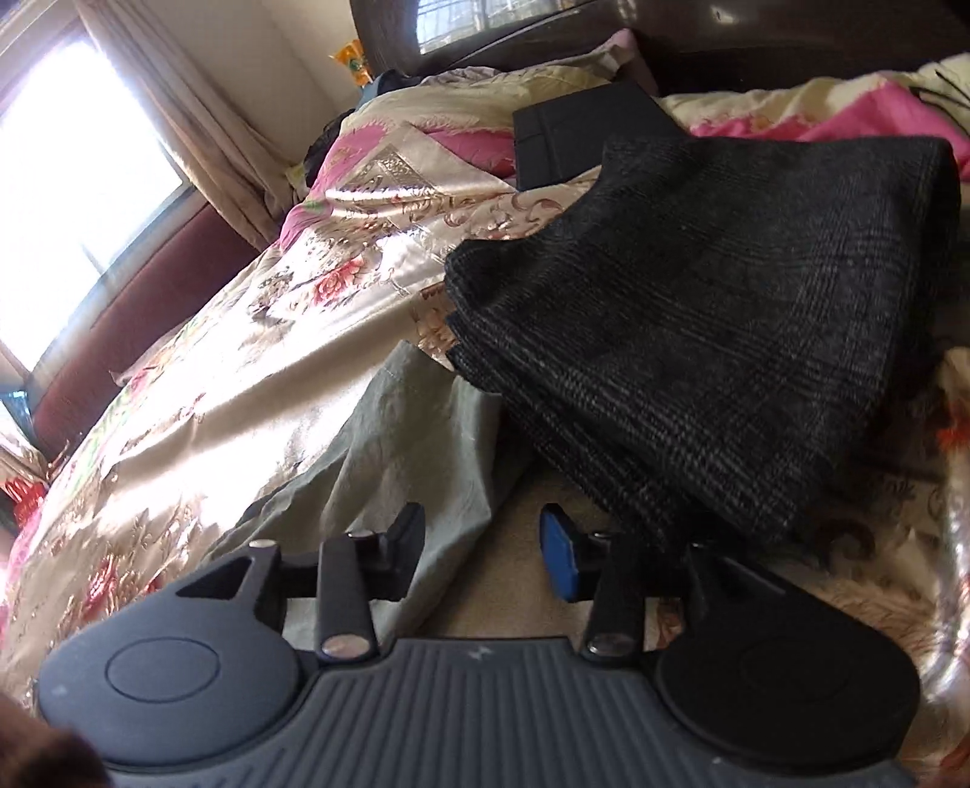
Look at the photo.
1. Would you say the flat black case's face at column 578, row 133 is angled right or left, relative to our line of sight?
left
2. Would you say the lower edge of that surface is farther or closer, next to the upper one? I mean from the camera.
closer
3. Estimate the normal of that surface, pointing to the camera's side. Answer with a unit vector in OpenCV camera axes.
[-0.39, -0.56, -0.73]
